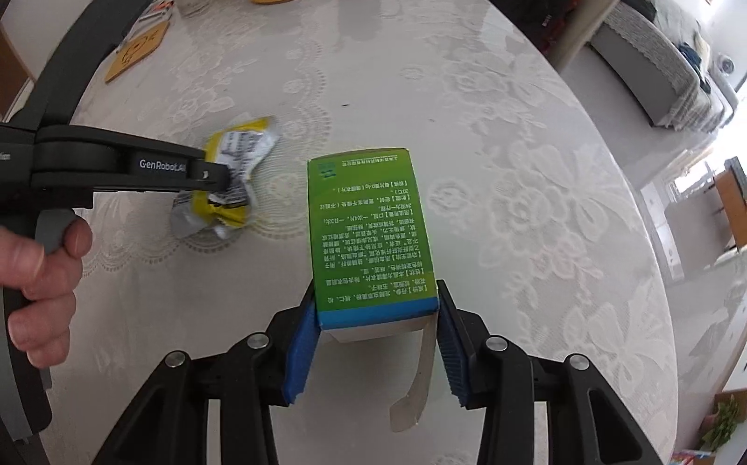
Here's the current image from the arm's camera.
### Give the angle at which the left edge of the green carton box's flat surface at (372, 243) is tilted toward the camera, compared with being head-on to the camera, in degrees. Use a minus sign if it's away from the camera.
0

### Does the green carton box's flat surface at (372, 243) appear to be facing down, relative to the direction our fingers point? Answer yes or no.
no

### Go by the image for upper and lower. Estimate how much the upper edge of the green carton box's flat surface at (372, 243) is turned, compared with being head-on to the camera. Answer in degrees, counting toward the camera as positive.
-17

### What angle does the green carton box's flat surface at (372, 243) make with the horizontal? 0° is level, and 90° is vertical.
3 degrees

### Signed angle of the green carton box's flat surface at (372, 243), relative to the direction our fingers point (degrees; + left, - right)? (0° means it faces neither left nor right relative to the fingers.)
-2

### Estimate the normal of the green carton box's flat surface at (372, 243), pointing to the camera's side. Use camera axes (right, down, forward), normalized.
[0.01, -0.33, -0.95]

